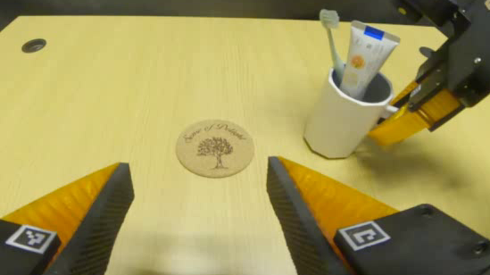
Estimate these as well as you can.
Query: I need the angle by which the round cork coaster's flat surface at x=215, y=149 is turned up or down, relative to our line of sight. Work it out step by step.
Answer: Normal (right, down, forward): x=0.14, y=-0.56, z=-0.81
Result: up by 32 degrees
